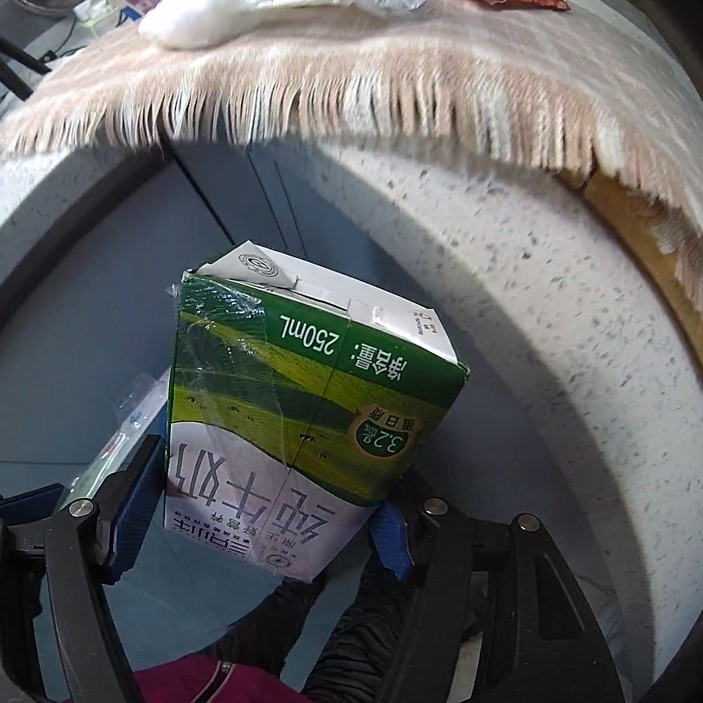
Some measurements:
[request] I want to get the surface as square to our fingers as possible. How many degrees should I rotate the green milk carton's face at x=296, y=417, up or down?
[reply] Turn it 7 deg up.
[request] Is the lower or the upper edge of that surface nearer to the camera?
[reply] Upper.
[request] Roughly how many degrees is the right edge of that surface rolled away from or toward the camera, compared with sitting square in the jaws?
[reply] 18 deg toward.
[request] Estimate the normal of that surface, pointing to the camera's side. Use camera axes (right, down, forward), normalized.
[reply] (-0.06, 0.35, -0.93)
